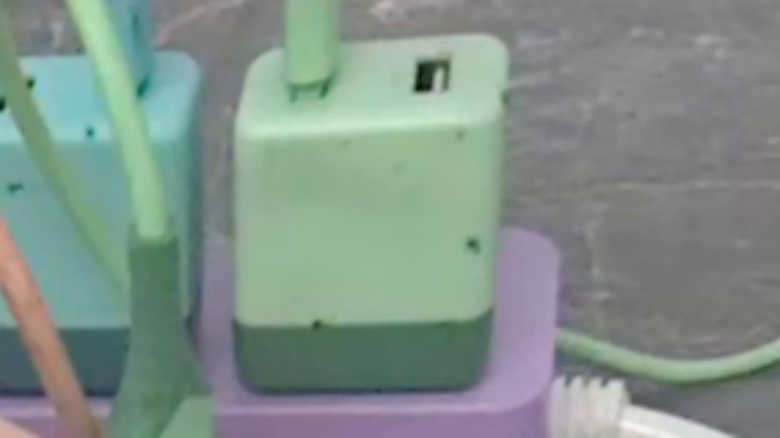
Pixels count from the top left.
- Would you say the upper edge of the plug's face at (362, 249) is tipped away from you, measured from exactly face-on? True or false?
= false
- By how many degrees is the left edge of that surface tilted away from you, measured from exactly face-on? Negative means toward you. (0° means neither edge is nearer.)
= 4
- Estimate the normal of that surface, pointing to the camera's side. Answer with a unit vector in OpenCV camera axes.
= (-0.05, 0.46, -0.89)
